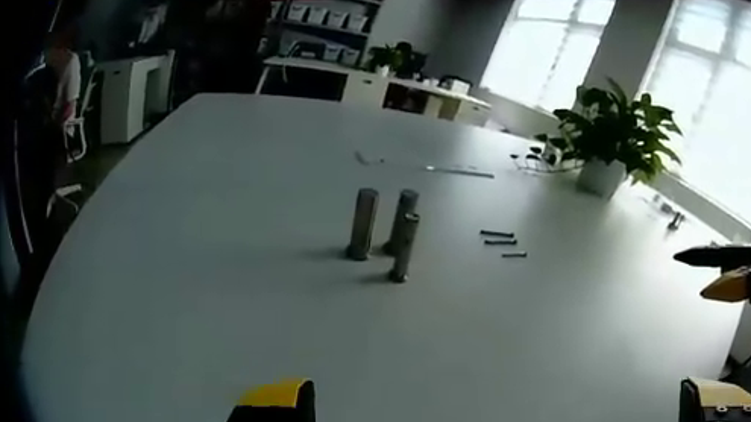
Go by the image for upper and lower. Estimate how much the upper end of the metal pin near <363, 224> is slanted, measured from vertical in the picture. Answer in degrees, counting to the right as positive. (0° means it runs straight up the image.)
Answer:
10
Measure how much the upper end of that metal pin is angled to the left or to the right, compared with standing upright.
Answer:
0°.
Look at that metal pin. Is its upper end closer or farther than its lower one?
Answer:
Closer.
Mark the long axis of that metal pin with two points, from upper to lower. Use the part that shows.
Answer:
<369, 188> and <357, 260>
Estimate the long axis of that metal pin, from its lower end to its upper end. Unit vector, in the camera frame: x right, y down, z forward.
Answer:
(0.17, -0.89, -0.42)
